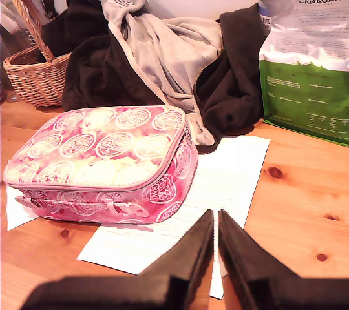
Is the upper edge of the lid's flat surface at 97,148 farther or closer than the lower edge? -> Farther
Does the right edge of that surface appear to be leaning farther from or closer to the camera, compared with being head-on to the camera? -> Closer
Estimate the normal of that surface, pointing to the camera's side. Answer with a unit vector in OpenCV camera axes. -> x=-0.26, y=-0.73, z=-0.63
